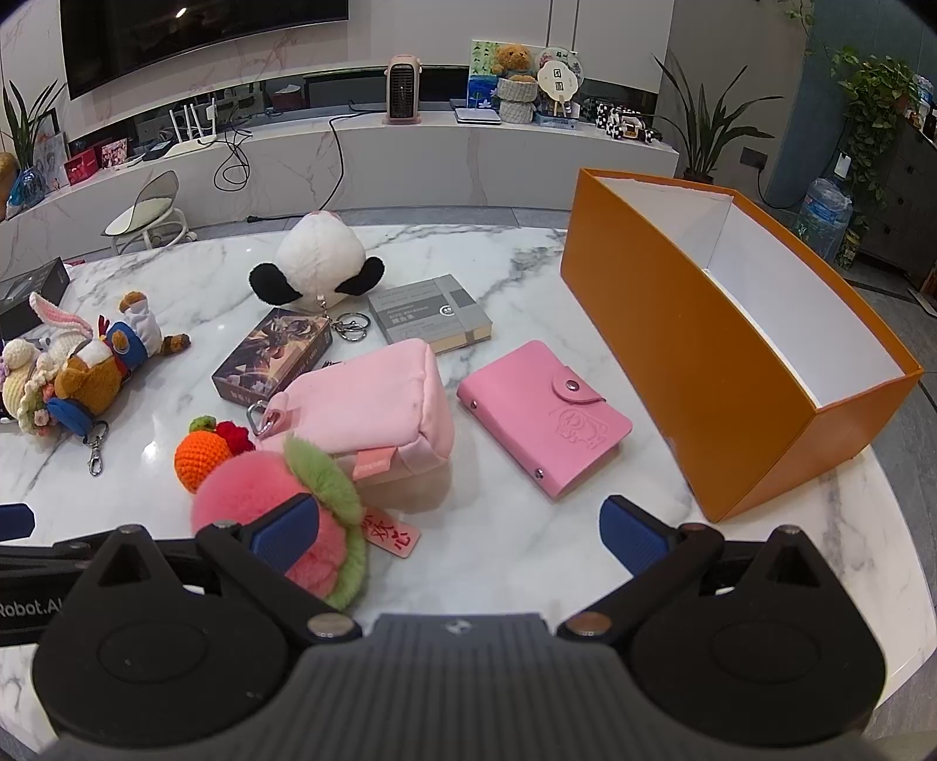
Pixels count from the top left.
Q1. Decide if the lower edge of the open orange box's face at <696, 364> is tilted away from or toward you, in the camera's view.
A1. away from me

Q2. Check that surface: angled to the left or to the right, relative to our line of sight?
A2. to the left

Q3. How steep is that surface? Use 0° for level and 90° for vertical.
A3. 89°

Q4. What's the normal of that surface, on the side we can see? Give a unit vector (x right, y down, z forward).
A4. [-0.97, 0.12, -0.21]

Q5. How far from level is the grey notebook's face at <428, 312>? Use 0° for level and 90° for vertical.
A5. 2°

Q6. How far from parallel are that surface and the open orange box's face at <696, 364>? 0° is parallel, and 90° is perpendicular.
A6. 88°

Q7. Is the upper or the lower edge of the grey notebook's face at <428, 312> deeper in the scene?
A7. the upper edge

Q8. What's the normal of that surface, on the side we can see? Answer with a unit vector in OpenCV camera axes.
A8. [0.04, -0.68, -0.73]

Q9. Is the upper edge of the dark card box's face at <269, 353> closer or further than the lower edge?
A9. further

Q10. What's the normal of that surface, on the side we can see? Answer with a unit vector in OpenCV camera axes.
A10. [0.06, -0.69, -0.73]

